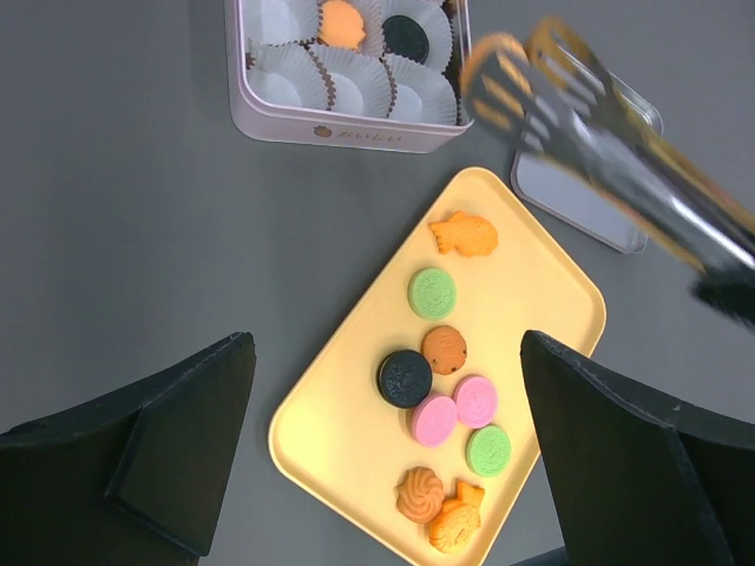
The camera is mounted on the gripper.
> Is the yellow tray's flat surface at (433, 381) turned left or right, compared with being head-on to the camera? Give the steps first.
Normal (right, down, forward): x=0.41, y=-0.09, z=-0.91
Result: Right.
